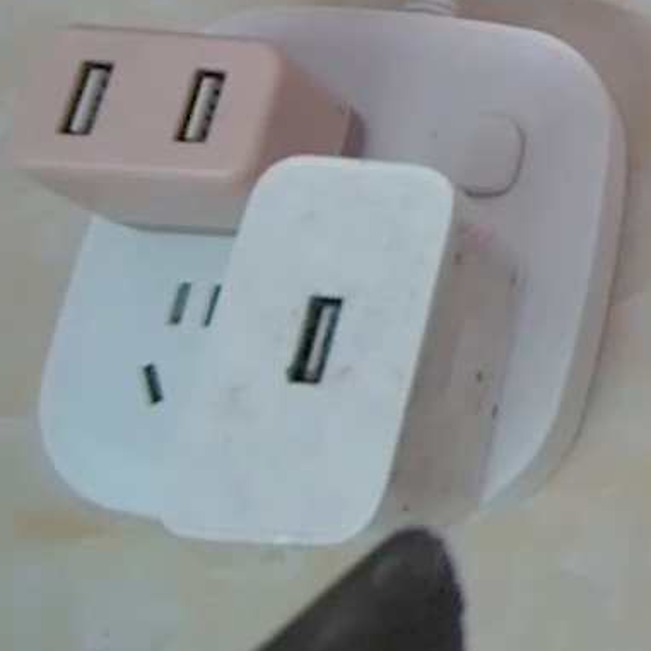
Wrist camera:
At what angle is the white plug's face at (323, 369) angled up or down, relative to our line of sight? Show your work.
Normal (right, down, forward): [-0.40, -0.20, -0.89]
Result: Up by 11 degrees
